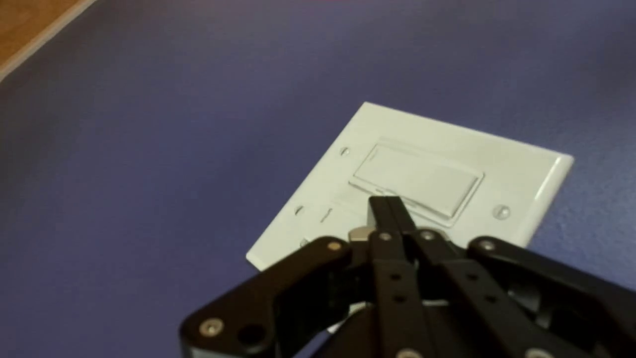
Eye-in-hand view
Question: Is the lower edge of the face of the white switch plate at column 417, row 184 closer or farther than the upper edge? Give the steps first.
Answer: Normal (right, down, forward): (-0.45, -0.53, -0.72)
Result: closer

